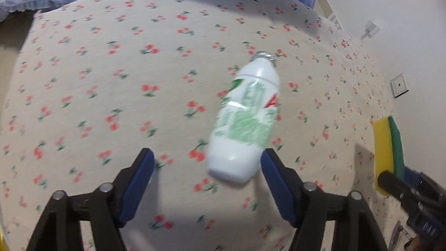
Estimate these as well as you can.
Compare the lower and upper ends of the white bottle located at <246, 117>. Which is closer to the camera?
Lower.

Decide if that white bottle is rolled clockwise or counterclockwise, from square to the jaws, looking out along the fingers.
Clockwise.

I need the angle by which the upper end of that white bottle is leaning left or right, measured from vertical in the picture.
17° right.

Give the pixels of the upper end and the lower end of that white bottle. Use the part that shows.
<265, 52> and <224, 181>

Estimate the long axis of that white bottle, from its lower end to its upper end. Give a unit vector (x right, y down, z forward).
[0.33, -0.87, 0.37]

